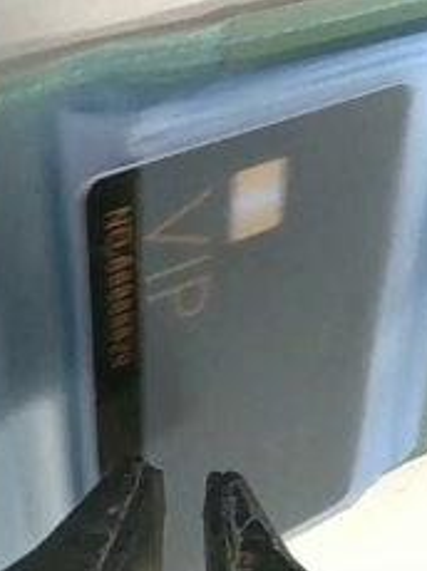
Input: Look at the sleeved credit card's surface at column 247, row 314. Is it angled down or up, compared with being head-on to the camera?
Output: down
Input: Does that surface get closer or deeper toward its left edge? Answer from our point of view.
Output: closer
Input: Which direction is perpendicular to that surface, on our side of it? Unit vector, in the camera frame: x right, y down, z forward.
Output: [0.57, 0.48, -0.66]
